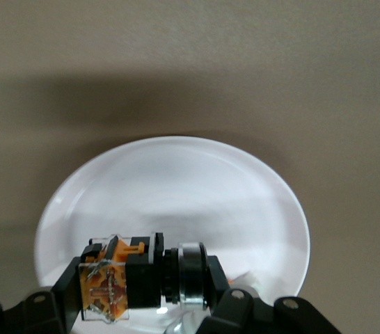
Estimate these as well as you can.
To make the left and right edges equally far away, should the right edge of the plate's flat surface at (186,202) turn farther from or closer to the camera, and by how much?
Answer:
turn it closer to the camera by 6°
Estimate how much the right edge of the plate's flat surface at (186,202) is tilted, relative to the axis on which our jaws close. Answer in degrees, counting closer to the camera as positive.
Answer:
0
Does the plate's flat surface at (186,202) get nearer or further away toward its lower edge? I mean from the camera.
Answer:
further away
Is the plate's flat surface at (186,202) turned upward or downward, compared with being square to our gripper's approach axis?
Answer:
downward
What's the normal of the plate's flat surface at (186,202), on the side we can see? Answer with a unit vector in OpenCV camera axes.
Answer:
(0.11, 0.35, -0.93)
